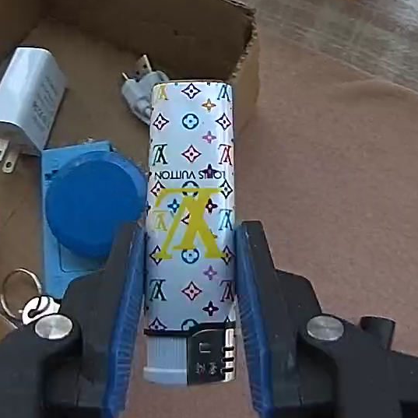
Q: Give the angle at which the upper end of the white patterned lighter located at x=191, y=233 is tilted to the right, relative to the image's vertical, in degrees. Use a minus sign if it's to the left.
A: -1
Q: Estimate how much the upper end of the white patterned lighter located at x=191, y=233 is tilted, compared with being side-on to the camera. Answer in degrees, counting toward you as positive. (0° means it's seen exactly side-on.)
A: -7
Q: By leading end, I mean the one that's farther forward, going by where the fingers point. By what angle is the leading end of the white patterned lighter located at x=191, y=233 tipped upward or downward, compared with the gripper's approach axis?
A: 55 degrees up
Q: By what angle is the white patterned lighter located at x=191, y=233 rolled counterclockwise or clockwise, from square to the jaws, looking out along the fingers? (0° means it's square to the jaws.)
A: 1 degree CCW
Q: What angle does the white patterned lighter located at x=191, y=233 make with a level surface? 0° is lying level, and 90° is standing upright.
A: 12 degrees
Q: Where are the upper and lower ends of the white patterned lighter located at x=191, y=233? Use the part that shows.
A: x=189, y=81 and x=193, y=384
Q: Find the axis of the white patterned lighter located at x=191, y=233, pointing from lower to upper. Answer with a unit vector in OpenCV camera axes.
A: [-0.02, -0.99, 0.15]
